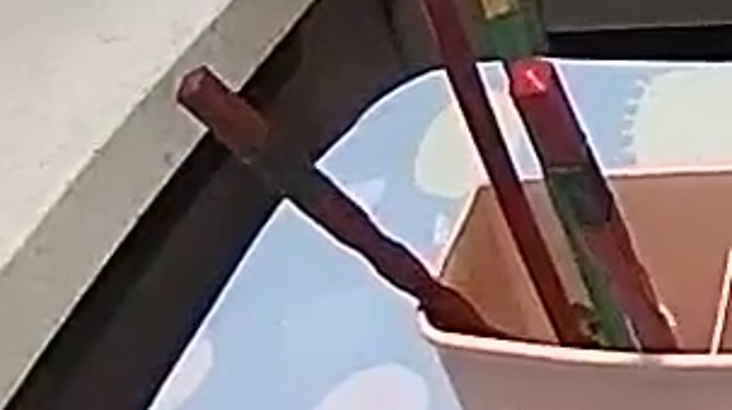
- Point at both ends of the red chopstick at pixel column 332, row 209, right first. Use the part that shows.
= column 484, row 337 and column 185, row 76
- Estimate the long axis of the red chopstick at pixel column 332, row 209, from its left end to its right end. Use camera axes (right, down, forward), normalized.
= x=0.65, y=0.54, z=0.54
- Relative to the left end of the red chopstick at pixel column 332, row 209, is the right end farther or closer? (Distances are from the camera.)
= Farther.
